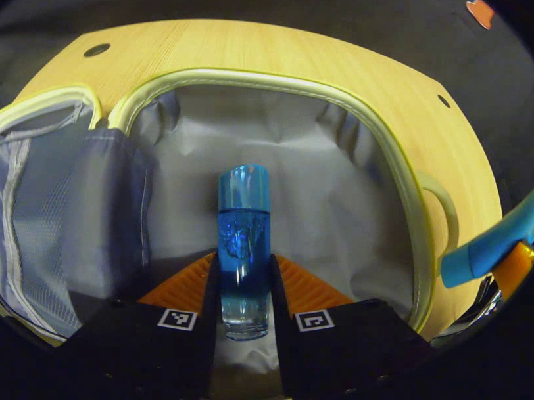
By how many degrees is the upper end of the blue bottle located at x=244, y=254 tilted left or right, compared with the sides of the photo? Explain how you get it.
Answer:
Ends: upper x=241, y=165; lower x=247, y=340
Result: Left by 2 degrees
